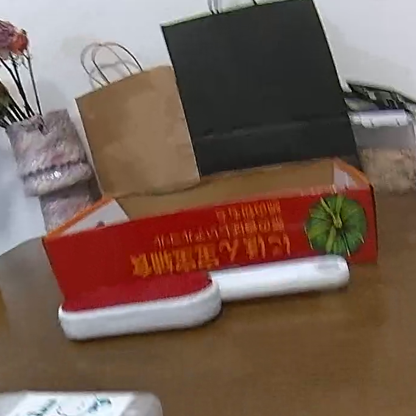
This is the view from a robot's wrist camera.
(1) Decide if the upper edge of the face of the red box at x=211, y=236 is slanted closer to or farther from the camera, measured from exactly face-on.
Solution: Closer
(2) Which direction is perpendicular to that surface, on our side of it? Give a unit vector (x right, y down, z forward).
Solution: [-0.12, 0.23, -0.97]
